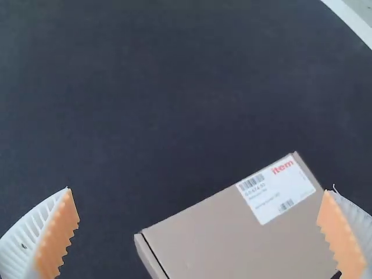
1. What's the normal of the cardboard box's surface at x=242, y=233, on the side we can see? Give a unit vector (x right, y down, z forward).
(0.10, -0.52, -0.85)
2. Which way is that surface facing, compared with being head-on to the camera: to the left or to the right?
Right
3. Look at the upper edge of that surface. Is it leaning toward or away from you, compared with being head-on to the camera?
Away
